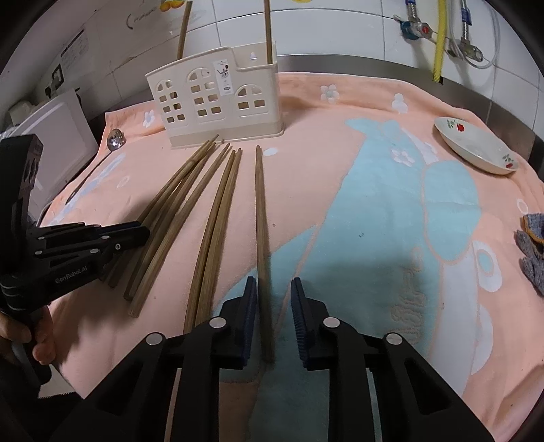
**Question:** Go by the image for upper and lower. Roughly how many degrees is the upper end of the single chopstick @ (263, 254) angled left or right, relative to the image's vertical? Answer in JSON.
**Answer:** {"direction": "left", "degrees": 3}

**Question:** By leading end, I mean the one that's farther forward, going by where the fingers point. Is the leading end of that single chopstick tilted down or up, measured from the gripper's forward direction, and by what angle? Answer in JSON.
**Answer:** {"direction": "up", "degrees": 34}

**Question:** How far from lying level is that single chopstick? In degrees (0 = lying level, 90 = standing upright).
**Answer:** 0°

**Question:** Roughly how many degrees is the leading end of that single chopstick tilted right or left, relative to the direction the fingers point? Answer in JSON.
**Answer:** {"direction": "left", "degrees": 4}

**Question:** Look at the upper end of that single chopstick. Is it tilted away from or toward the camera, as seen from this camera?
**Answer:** Away

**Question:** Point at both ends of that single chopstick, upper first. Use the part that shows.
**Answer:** (258, 145) and (269, 363)

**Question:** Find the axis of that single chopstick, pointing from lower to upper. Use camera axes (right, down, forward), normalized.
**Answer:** [-0.07, -0.72, 0.69]

